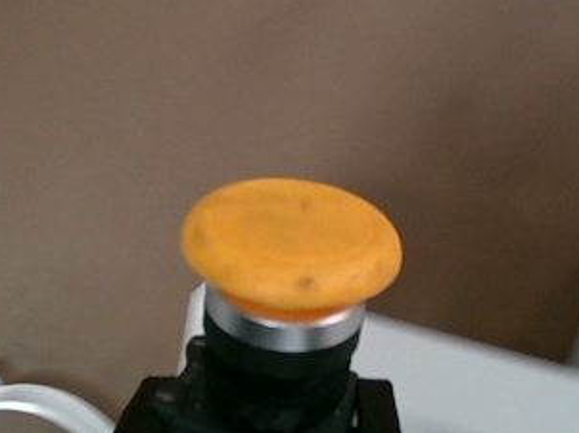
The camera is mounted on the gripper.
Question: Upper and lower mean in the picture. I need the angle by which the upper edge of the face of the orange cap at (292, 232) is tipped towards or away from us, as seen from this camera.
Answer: 56° away from us

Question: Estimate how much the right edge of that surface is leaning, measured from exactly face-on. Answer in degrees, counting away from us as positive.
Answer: 8

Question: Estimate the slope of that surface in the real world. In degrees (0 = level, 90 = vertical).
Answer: 81°

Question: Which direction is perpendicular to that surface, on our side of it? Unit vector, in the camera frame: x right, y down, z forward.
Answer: x=0.08, y=-0.84, z=-0.53

